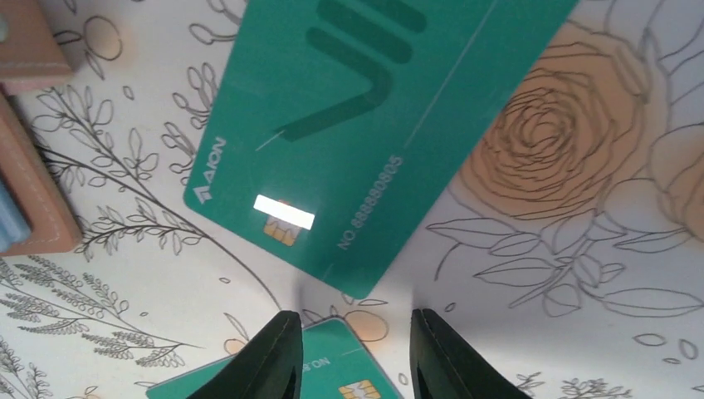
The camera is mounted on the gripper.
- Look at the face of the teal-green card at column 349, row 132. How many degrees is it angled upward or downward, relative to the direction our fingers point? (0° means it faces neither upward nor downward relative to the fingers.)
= Up by 2 degrees.
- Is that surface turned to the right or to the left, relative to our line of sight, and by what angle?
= Left by 11 degrees.
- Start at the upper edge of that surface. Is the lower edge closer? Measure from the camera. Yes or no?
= No.
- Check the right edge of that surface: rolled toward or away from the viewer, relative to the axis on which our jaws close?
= Toward.
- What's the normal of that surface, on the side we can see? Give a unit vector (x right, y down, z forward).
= (-0.17, 0.38, -0.91)
